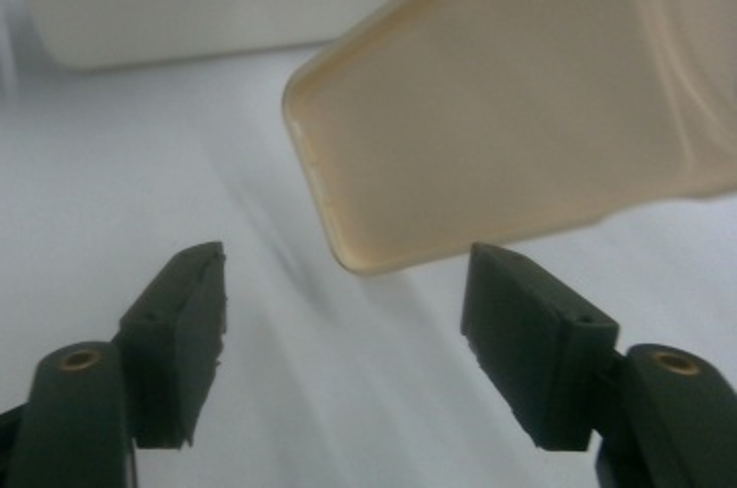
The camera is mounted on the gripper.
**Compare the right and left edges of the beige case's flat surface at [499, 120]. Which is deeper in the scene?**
Left.

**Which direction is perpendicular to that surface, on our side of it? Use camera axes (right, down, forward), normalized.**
(-0.49, 0.12, -0.87)

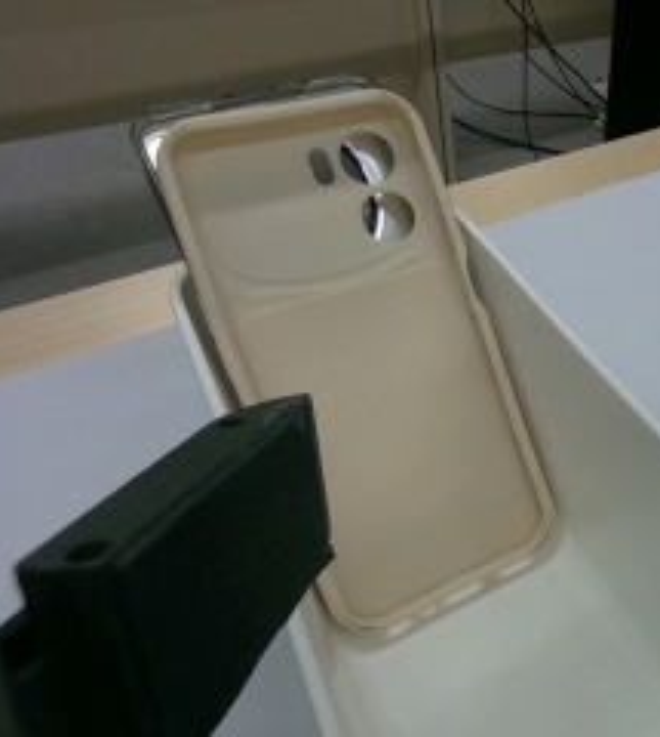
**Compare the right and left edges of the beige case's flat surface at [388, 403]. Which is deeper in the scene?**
Right.

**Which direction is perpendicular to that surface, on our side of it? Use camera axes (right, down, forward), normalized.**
(0.07, -0.02, -1.00)

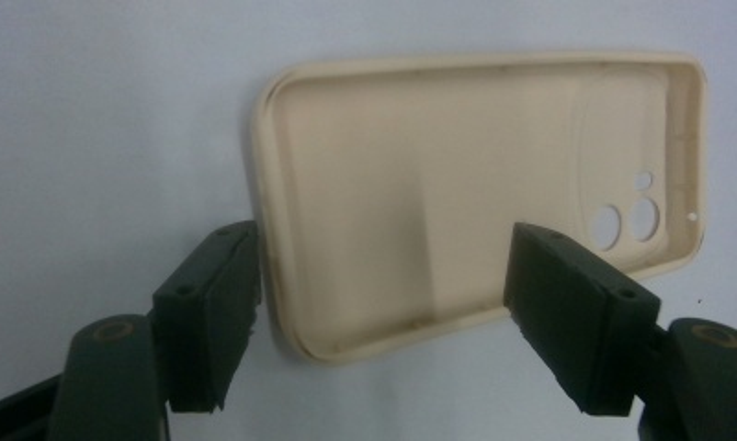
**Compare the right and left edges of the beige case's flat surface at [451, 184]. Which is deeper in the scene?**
Right.

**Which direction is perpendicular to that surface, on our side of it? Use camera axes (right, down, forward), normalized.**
(0.38, 0.12, -0.92)

